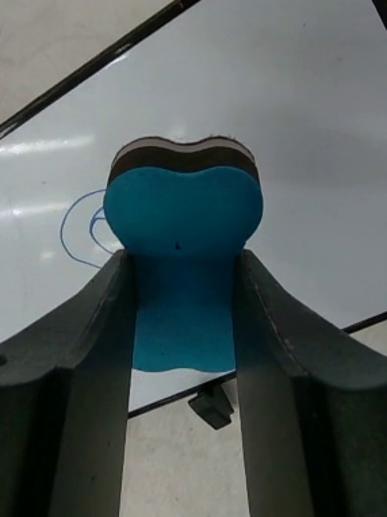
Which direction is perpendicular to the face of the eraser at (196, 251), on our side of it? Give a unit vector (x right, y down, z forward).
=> (0.04, 0.59, -0.81)
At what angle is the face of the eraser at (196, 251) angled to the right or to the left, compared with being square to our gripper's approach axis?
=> 2° right
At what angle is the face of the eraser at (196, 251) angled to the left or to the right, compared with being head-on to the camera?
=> 3° right
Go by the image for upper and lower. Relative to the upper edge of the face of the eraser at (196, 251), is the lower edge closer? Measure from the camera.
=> no
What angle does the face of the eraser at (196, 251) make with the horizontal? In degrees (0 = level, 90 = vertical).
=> 41°
